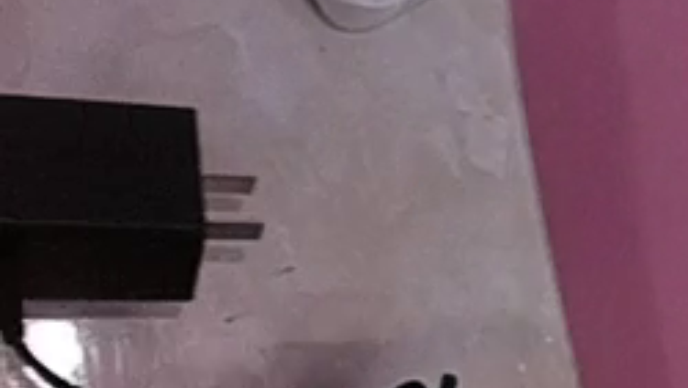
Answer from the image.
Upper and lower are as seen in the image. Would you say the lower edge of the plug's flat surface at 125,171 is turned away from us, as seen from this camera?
Nope

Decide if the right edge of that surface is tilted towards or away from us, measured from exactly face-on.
Away from us

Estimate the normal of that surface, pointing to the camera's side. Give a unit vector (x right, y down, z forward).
(0.32, -0.54, -0.78)

